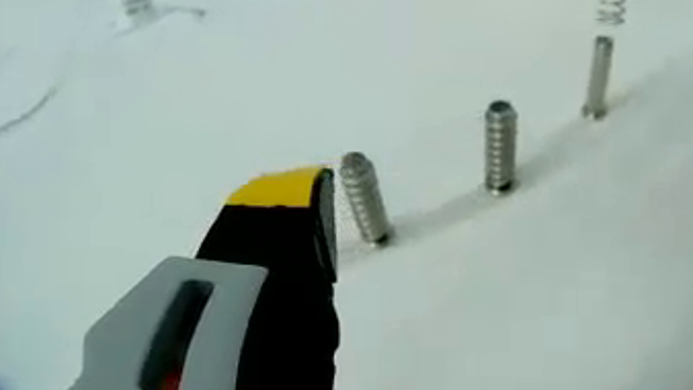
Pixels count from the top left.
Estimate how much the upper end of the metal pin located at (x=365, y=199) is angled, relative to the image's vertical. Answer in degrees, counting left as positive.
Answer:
18
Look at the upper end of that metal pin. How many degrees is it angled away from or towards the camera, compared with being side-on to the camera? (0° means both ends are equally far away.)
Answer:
Towards by 48°
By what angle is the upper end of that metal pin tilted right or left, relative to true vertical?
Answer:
0°
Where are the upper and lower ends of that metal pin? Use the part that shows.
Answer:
(x=350, y=152) and (x=381, y=245)
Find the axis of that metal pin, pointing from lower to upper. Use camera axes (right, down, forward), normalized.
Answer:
x=-0.20, y=-0.66, z=-0.72
